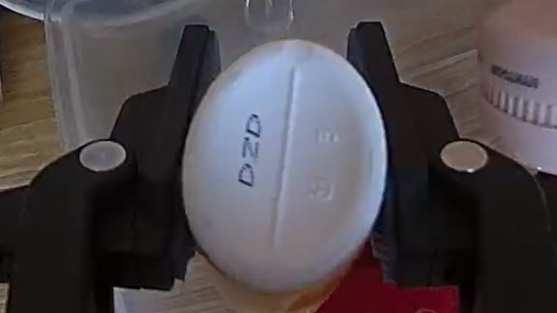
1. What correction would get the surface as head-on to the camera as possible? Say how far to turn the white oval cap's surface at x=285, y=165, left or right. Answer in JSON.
{"turn": "none", "degrees": 0}
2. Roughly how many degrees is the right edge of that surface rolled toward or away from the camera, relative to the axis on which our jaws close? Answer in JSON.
{"direction": "toward", "degrees": 1}
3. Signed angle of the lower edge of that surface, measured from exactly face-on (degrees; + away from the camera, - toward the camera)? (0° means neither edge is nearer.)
-16
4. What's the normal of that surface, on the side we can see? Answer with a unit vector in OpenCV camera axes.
[-0.01, -0.29, -0.96]
